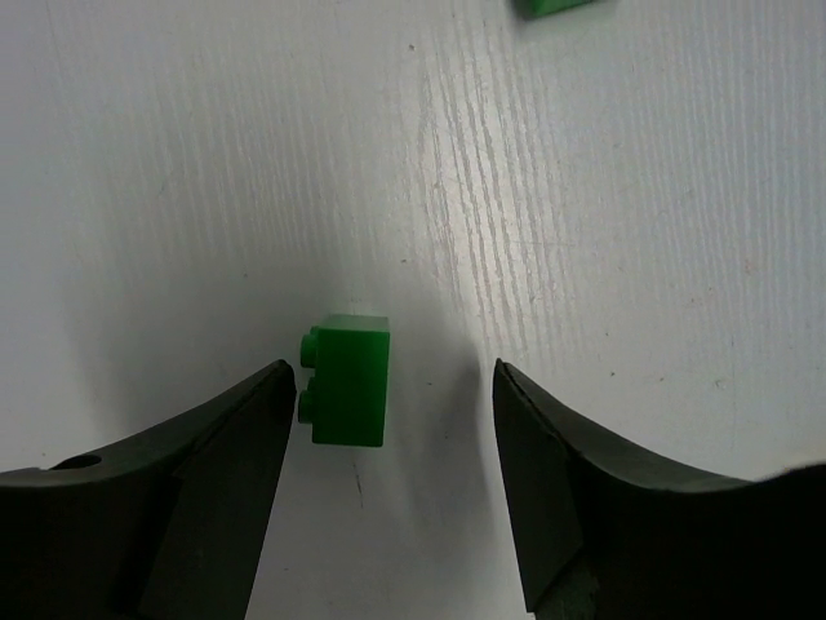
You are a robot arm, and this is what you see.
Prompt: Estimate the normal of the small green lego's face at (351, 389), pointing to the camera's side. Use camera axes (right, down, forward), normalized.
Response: (0.07, 0.08, -0.99)

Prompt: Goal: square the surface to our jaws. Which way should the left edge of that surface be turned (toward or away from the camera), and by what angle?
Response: Turn it 4° away from the camera.

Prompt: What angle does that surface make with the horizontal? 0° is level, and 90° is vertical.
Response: 2°.

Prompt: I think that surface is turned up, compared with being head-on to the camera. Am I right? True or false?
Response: False.

